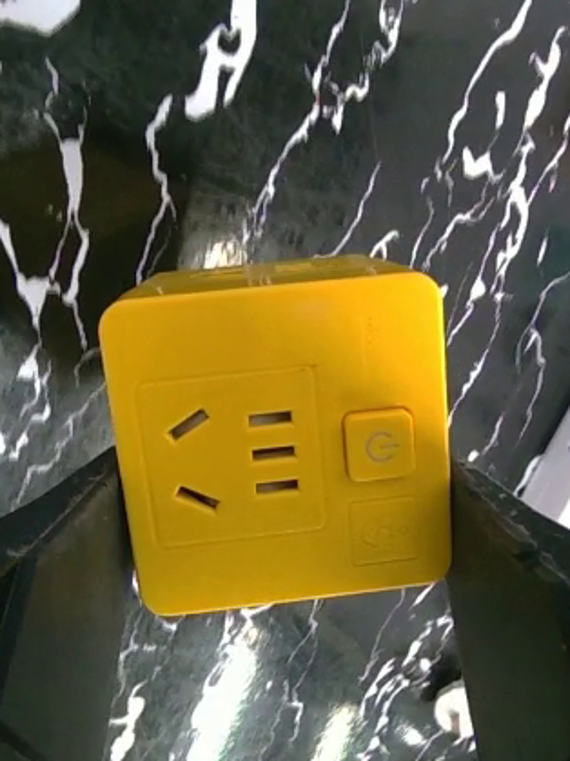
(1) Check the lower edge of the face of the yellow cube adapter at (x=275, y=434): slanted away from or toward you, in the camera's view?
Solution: away
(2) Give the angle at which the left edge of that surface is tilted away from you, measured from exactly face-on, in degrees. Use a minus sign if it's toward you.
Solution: -2
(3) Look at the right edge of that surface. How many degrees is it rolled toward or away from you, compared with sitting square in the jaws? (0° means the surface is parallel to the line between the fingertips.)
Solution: 4° away
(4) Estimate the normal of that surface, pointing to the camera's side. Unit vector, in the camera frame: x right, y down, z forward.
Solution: [0.05, 0.23, -0.97]
